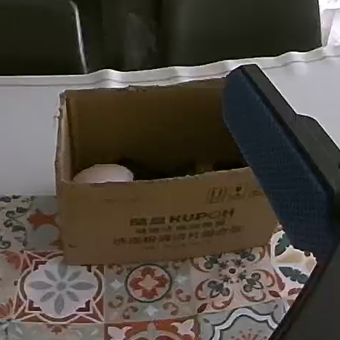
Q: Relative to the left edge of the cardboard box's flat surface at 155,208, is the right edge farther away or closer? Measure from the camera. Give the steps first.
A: Normal (right, down, forward): x=0.14, y=0.73, z=-0.66
Result: farther away
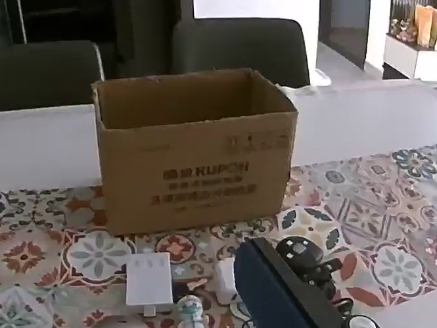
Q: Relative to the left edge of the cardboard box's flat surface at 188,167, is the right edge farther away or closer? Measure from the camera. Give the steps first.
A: Normal (right, down, forward): x=0.26, y=0.57, z=-0.78
Result: farther away
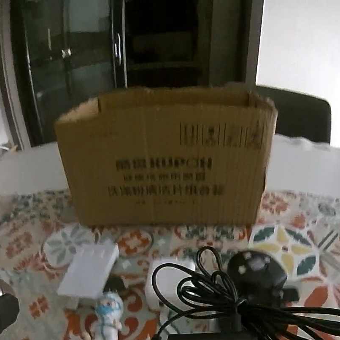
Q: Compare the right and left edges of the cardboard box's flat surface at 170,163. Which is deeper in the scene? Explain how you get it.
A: Normal (right, down, forward): x=-0.14, y=0.48, z=-0.87
Result: the left edge
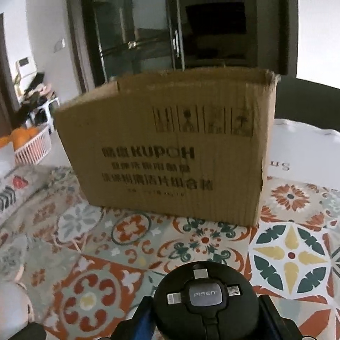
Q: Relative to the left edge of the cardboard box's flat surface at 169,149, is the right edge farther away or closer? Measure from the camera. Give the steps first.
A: Normal (right, down, forward): x=-0.37, y=0.55, z=-0.75
Result: closer
